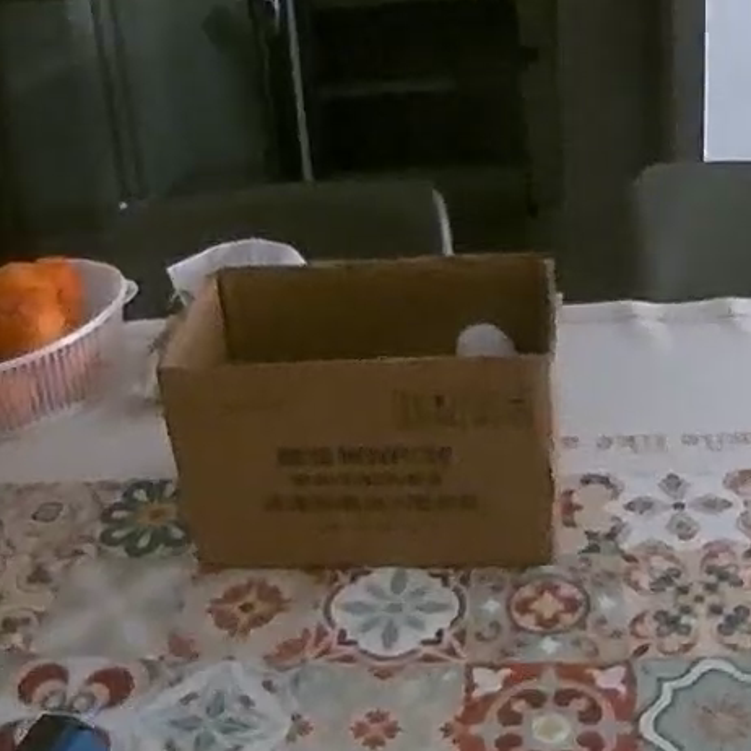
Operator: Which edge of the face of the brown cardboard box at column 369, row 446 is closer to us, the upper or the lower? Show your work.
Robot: Normal (right, down, forward): [-0.14, 0.48, -0.86]
Result: Upper
